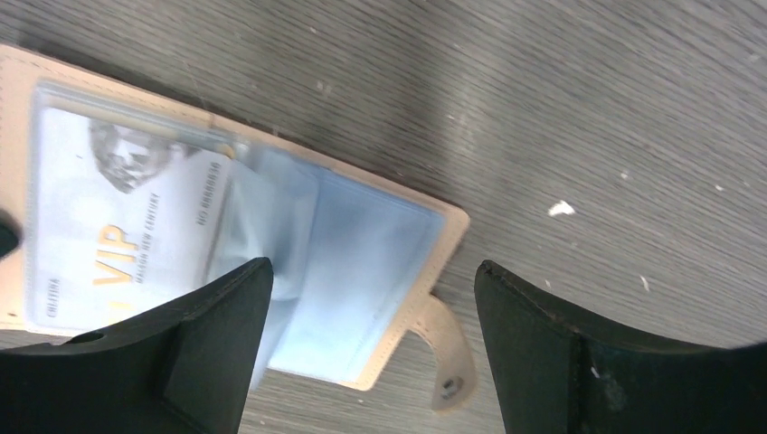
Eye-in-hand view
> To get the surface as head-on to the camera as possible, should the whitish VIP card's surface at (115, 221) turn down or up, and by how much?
Turn it 27° up.
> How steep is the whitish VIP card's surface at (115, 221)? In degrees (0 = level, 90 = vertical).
3°.
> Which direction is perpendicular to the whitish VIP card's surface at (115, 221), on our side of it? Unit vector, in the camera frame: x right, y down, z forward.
[0.14, 0.41, -0.90]
